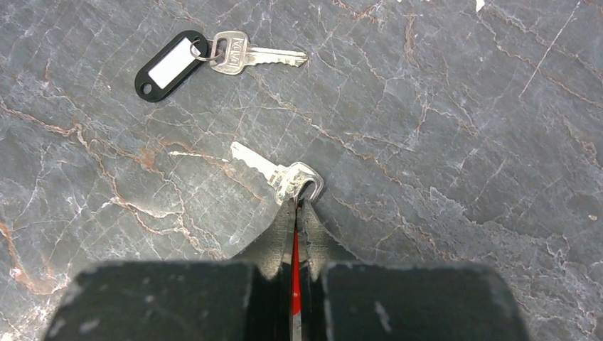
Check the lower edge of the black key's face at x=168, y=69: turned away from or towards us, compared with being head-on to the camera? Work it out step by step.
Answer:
Normal (right, down, forward): x=-0.10, y=-0.11, z=-0.99
Result: Towards
